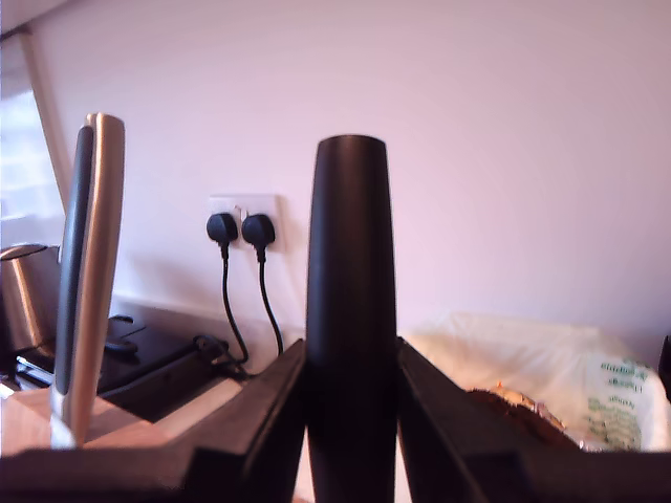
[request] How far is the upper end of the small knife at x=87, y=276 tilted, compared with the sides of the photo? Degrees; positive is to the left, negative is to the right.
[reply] -7
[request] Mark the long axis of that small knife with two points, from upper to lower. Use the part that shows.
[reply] x=107, y=114 and x=65, y=448
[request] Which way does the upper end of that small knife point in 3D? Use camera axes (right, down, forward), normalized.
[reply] x=0.14, y=-0.99, z=-0.03
